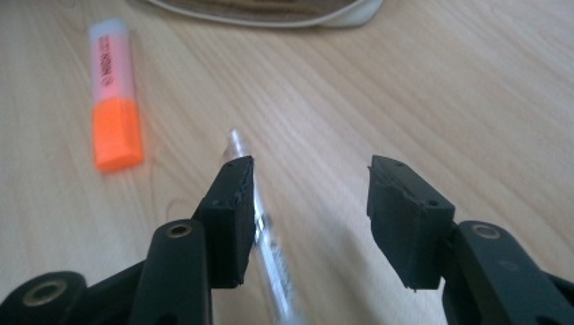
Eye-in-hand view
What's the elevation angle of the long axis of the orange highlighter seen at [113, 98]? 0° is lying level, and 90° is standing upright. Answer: 1 degree
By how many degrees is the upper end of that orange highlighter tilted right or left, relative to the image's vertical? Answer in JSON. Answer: {"direction": "left", "degrees": 5}
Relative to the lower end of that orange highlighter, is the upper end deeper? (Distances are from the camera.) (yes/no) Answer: yes
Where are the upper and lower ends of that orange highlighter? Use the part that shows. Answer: [106, 17] and [119, 171]
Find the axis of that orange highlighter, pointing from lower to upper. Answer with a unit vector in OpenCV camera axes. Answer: (-0.33, -0.84, 0.44)
